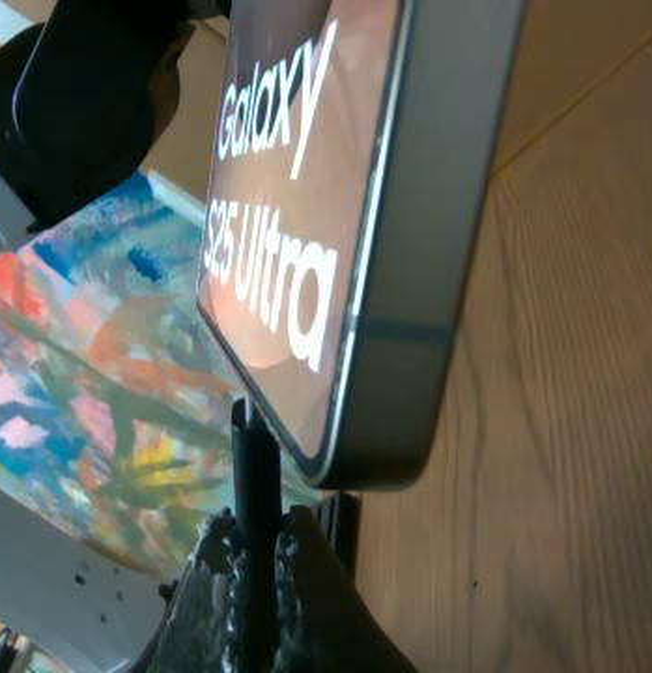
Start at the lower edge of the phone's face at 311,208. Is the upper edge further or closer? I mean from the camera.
further
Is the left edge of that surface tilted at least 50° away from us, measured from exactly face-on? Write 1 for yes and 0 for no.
1
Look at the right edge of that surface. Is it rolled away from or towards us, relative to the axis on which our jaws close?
towards
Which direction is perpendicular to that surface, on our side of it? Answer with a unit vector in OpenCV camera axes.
x=-0.93, y=-0.10, z=-0.35
